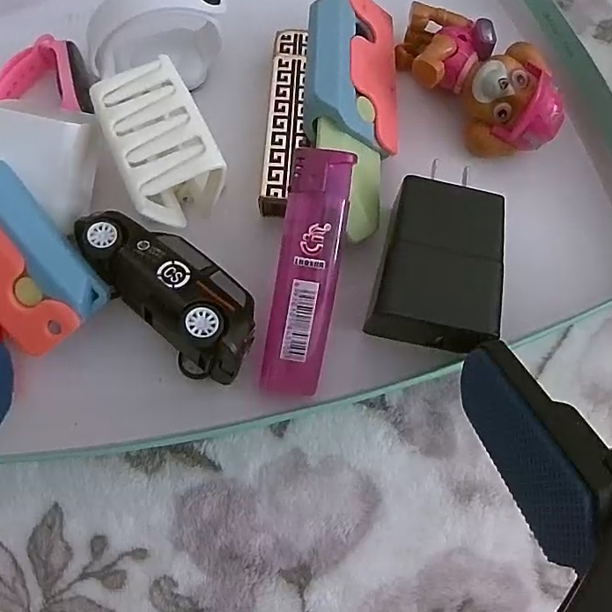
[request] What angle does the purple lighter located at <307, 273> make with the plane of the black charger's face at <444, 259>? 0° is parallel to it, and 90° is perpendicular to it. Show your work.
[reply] Ends: upper <326, 148>; lower <285, 397>
Axis, lower to upper (right, down, forward): [0.16, -0.97, -0.16]
Other normal: [0.04, -0.28, -0.96]
Result: 26°
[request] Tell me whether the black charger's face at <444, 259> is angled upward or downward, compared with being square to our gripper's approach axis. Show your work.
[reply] Normal (right, down, forward): [0.04, -0.28, -0.96]
Fingers: [-0.13, -0.47, 0.88]
Result: Upward
